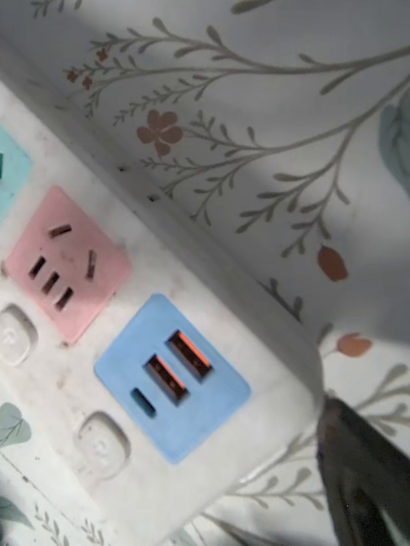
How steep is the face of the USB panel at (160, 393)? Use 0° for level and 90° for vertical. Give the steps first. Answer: Normal (right, down, forward): (-0.24, 0.25, -0.94)
Up: (-0.23, 0.26, -0.94)
Result: 1 deg
